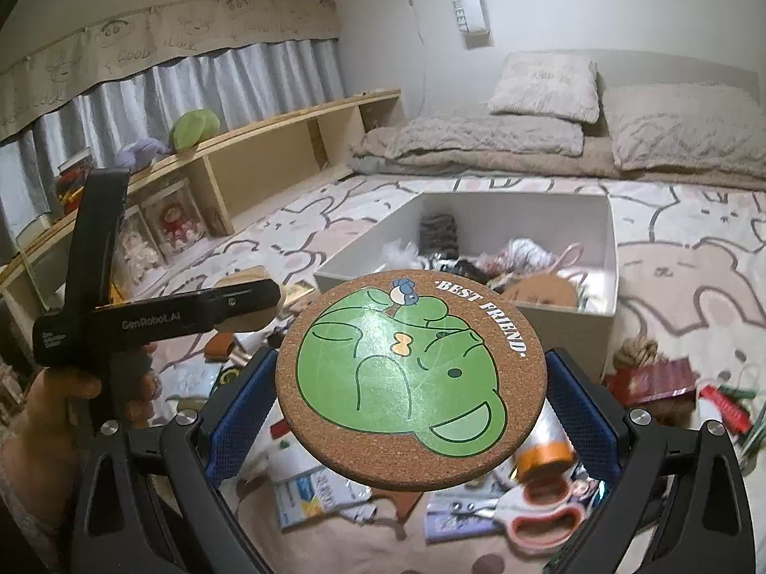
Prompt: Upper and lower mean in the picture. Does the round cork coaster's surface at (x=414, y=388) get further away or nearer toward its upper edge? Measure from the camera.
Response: Further away.

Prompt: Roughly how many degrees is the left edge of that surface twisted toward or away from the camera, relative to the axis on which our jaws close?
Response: 1° away.

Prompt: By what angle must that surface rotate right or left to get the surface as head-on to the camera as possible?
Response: Turn it 1° right.

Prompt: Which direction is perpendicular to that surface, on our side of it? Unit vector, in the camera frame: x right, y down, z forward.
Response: (-0.07, -0.74, -0.67)

